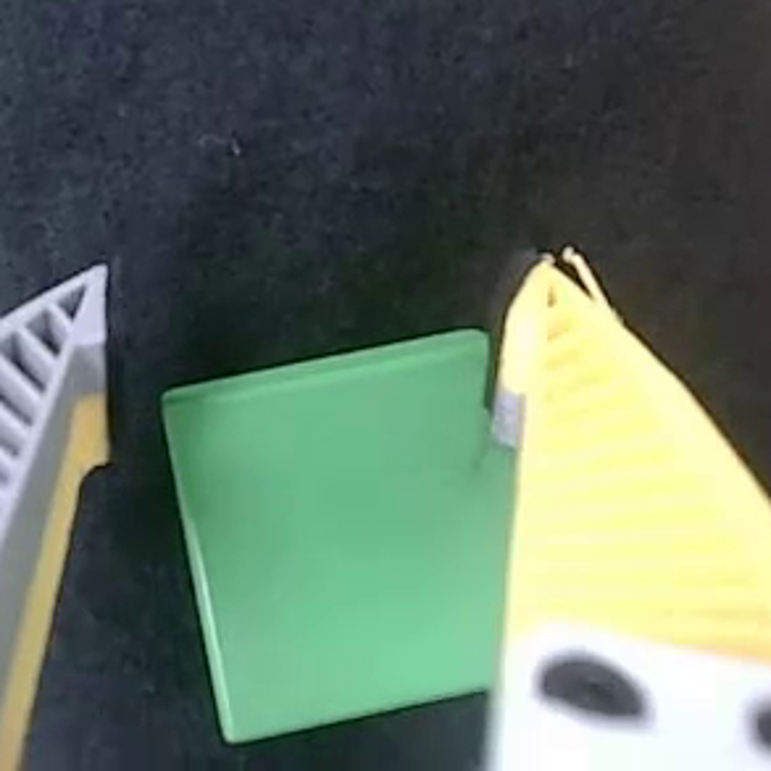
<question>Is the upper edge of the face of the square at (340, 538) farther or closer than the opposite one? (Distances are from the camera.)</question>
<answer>Closer</answer>
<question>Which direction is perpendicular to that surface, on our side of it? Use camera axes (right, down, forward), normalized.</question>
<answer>x=0.08, y=0.18, z=-0.98</answer>
